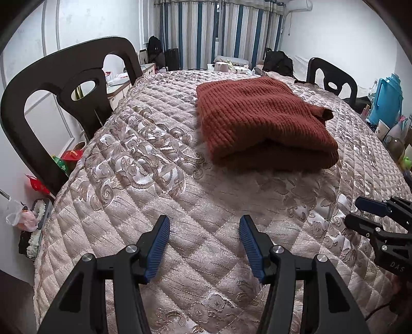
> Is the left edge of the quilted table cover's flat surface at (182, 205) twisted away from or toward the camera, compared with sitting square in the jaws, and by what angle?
toward the camera by 1 deg
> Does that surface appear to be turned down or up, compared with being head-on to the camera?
up
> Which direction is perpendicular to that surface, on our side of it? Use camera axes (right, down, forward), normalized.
[0.05, -0.69, -0.73]
